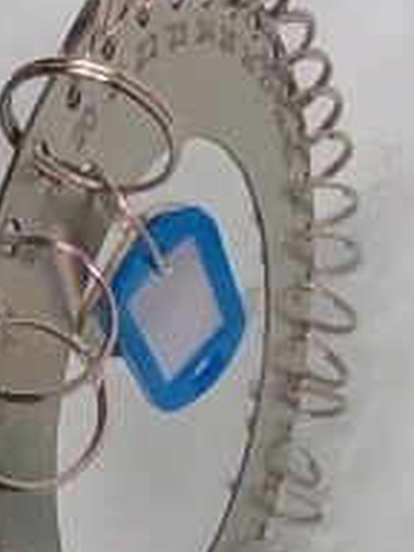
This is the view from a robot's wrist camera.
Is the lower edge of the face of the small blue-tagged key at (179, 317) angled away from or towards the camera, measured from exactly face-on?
Away
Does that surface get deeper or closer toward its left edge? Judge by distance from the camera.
Closer
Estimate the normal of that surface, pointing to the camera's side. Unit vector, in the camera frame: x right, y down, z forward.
[0.79, 0.23, -0.57]
